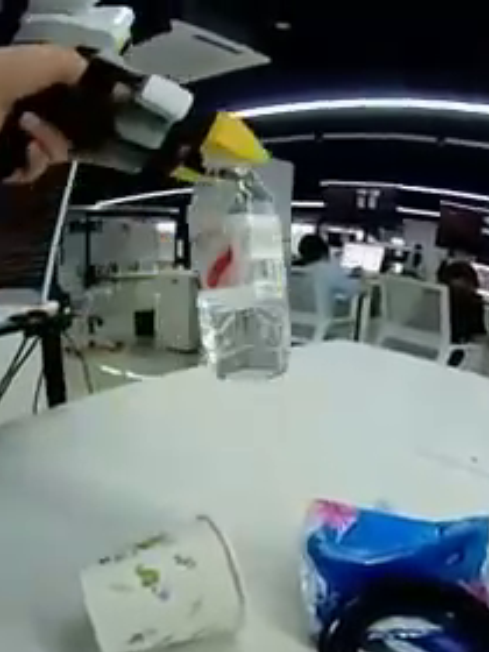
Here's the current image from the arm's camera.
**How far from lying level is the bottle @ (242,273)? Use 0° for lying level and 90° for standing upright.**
77°

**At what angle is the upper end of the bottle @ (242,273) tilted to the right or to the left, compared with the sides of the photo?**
left by 7°

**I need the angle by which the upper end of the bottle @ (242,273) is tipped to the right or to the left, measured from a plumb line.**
left by 9°

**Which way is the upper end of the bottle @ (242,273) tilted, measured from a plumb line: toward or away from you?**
away

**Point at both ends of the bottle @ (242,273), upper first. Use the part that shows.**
(228,168) and (255,380)

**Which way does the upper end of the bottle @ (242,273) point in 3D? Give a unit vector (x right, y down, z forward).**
(-0.11, -0.99, 0.03)

